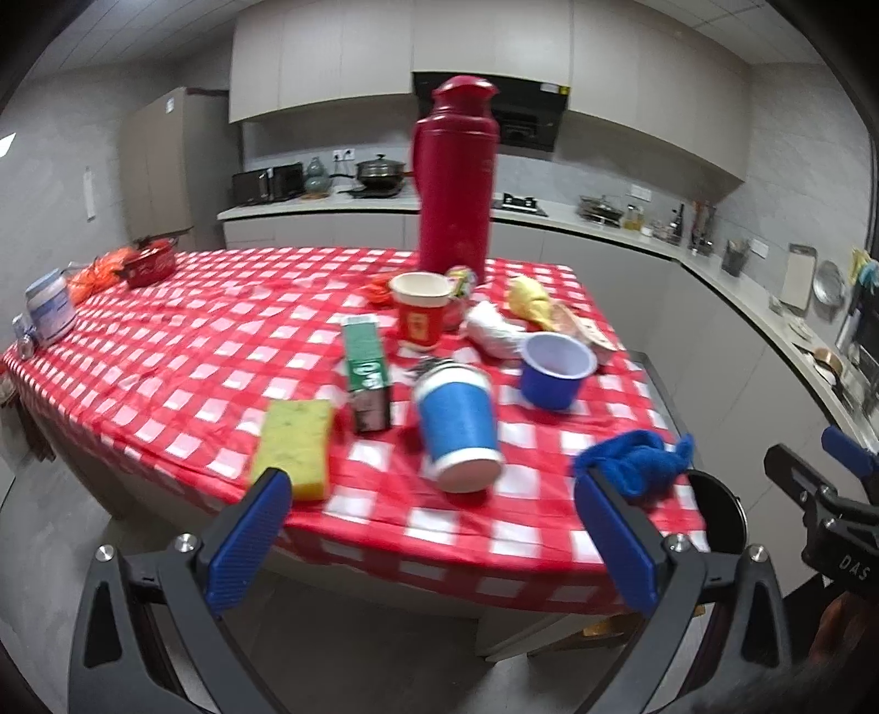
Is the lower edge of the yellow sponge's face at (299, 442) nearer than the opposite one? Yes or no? Yes
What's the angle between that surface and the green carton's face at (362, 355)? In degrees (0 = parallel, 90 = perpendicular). 3°
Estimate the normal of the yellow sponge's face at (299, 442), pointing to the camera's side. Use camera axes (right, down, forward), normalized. (0.06, -0.84, -0.54)
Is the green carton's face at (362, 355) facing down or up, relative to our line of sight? Up
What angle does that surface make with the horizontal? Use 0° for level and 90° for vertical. 1°
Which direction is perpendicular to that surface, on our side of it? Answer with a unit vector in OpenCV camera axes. (0.07, -0.81, -0.58)
